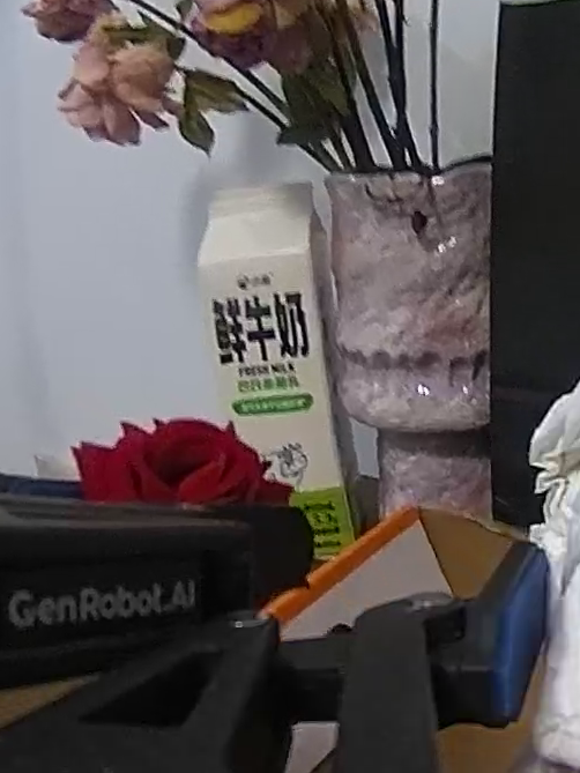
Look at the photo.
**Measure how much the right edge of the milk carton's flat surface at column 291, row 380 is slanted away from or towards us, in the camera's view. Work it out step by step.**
Normal (right, down, forward): (-0.19, 0.29, -0.94)
Result: 11° towards us

